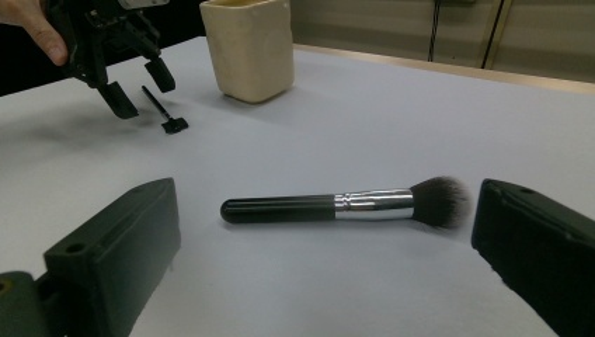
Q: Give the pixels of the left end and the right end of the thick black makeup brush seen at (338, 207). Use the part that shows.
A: (220, 211) and (468, 202)
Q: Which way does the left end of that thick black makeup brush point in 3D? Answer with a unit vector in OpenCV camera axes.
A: [-0.99, 0.05, 0.11]
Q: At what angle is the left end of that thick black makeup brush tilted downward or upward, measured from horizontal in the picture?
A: Down by 2°.
